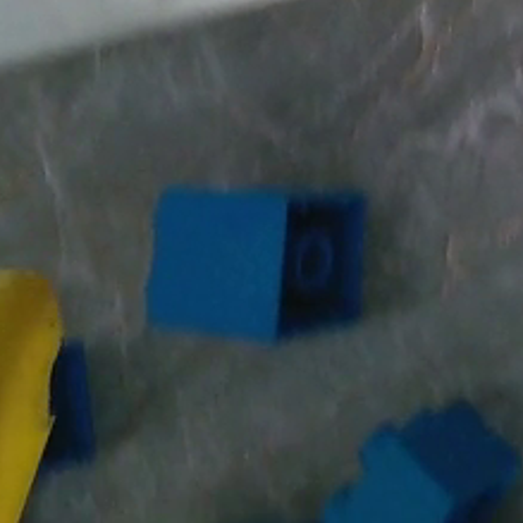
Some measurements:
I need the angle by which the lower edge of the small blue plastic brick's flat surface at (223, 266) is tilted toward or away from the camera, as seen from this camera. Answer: Away from the camera by 2 deg
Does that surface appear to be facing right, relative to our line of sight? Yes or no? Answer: No
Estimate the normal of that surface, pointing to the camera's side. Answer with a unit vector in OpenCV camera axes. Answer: [-0.64, 0.03, -0.77]
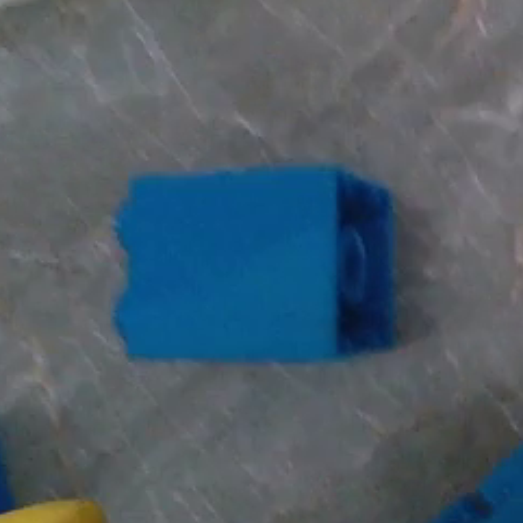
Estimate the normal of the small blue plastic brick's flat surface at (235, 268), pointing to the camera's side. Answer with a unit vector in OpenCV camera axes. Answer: [-0.43, -0.06, -0.90]
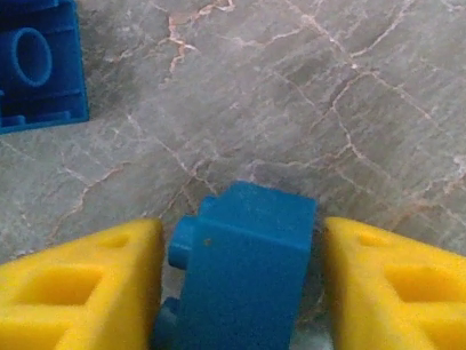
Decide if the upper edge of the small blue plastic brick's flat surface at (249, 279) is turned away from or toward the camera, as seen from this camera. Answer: Toward the camera
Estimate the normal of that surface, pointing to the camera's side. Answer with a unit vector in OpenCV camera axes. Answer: [-0.09, 0.24, -0.97]
